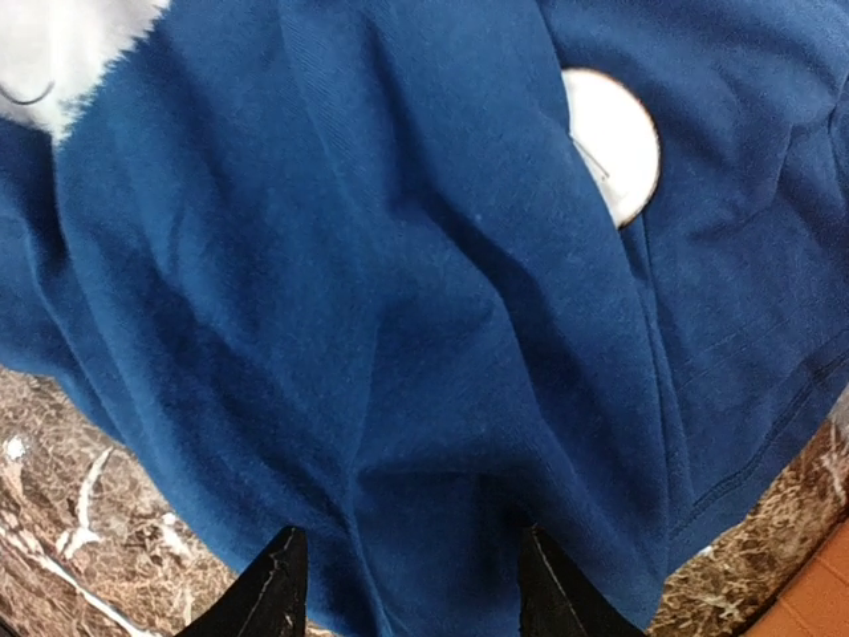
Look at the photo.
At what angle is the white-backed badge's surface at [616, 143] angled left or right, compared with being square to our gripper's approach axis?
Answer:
Right by 6°
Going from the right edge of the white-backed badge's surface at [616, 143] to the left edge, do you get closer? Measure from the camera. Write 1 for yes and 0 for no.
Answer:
1
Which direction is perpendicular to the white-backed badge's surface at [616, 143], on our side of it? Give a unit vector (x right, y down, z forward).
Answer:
[0.12, 0.15, -0.98]
